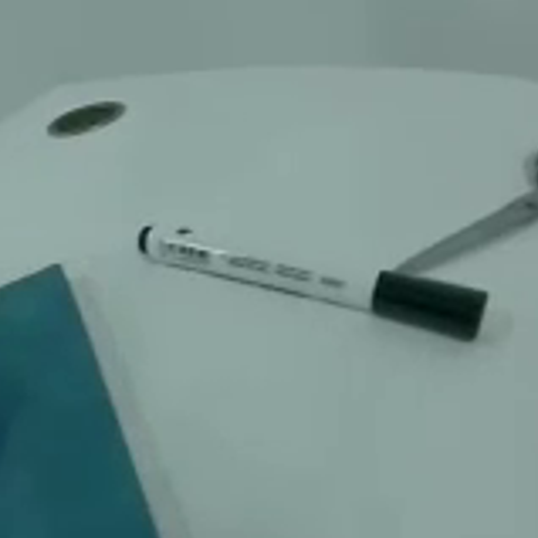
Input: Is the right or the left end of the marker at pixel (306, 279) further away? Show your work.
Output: Ends: right (482, 319); left (137, 248)
Axis, left to right (right, down, forward): x=0.91, y=0.18, z=-0.38
Result: the left end
